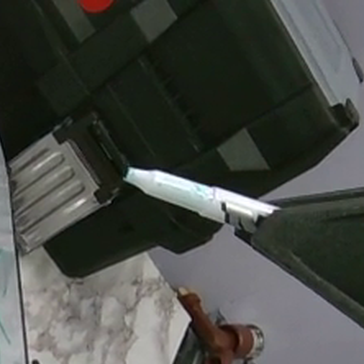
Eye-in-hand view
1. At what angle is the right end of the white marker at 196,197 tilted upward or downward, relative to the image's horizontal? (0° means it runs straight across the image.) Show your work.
Ends: right 270,223; left 126,173
Result: 19 degrees downward
